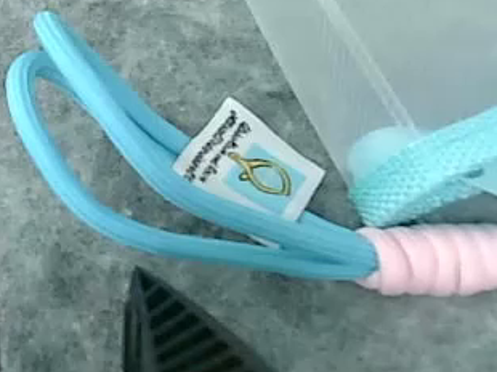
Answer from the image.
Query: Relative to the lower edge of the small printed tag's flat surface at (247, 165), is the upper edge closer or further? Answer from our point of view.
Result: Further
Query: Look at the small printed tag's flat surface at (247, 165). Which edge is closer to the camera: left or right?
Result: Left
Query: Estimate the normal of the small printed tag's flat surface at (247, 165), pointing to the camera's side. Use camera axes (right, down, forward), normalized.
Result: (0.29, -0.54, -0.79)
